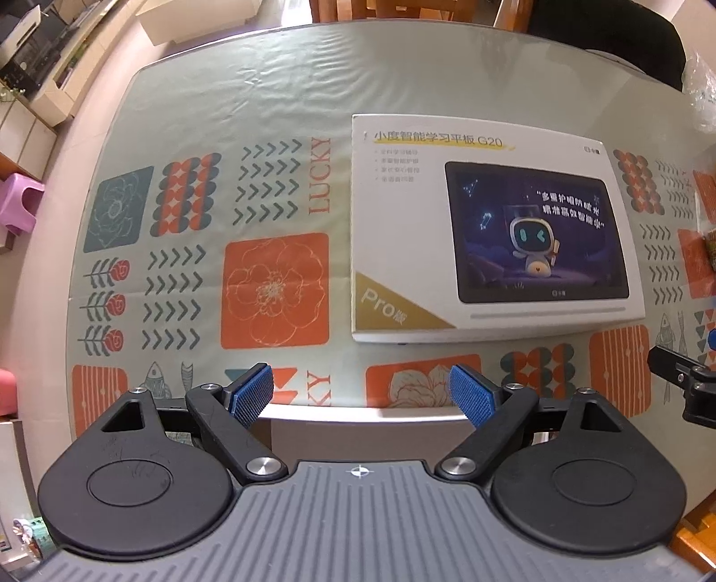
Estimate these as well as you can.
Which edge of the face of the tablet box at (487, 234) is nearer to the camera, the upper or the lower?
Lower

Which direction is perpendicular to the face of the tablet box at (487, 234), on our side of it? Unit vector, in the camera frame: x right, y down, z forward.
x=-0.03, y=-0.22, z=-0.98

